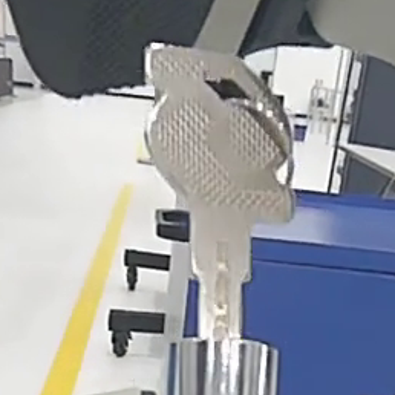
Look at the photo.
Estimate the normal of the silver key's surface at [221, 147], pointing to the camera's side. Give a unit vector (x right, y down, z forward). x=0.11, y=-0.30, z=-0.95
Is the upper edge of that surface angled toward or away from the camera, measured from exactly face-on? away
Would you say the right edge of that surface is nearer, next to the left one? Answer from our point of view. no
